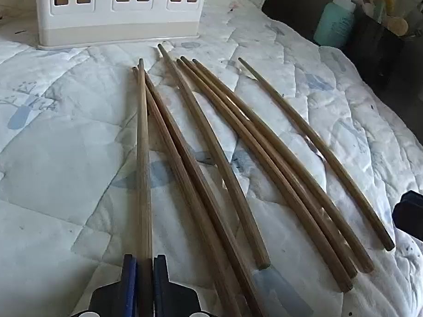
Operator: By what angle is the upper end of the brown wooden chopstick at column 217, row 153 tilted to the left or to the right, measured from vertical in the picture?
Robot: left by 25°
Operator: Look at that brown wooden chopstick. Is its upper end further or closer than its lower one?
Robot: further
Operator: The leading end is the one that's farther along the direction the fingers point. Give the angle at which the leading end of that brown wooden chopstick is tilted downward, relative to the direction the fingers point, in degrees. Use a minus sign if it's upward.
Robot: -39
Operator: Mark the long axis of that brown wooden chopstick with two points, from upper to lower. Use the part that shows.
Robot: column 159, row 44 and column 266, row 267
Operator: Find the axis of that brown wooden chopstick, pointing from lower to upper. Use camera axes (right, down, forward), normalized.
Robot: (-0.33, -0.73, 0.60)
